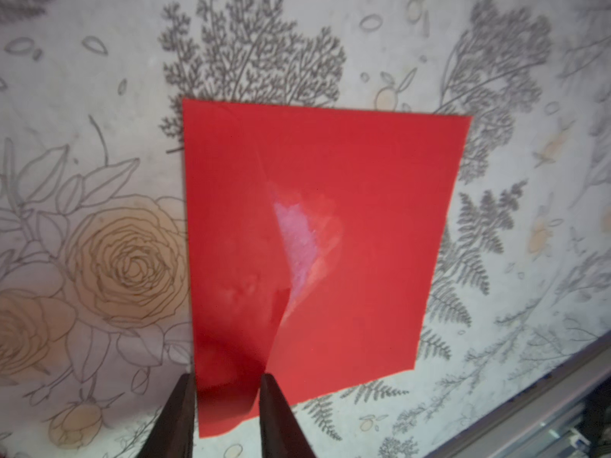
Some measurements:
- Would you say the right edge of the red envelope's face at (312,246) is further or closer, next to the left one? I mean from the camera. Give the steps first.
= Normal (right, down, forward): x=0.52, y=0.25, z=-0.82
Result: Further
